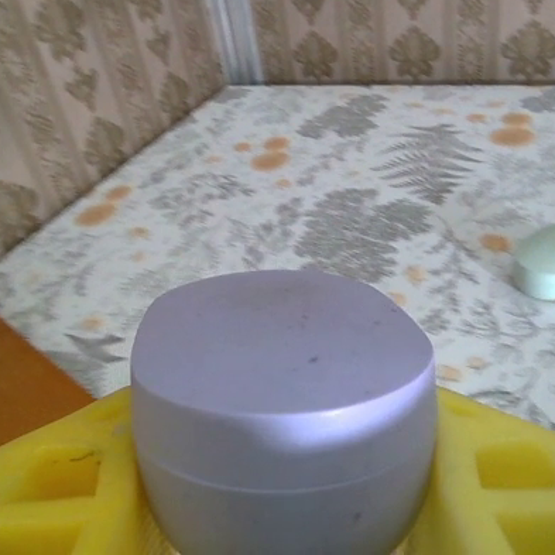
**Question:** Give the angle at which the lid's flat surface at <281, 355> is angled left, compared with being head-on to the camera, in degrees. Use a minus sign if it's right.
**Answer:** 3

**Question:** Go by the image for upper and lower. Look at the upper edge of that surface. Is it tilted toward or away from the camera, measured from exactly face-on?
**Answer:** Away.

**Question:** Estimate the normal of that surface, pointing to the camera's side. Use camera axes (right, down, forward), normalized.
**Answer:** (-0.03, -0.92, -0.39)

